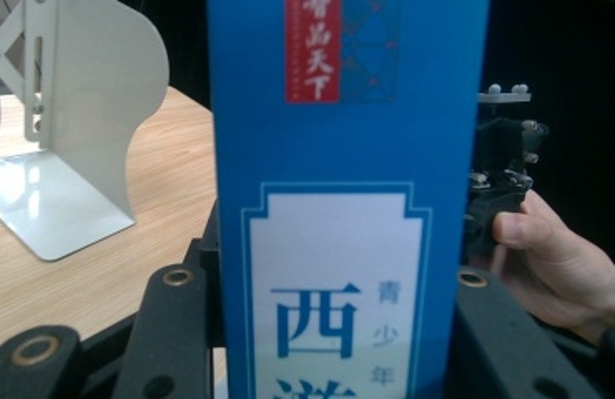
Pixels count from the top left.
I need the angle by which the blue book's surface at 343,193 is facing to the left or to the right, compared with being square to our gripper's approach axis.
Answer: Left by 3 degrees
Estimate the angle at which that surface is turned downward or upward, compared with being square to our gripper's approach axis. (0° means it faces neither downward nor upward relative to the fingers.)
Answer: 0 degrees
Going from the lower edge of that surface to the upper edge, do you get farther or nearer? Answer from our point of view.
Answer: Nearer
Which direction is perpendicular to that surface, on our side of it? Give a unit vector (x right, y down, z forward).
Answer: [0.06, 0.31, -0.95]
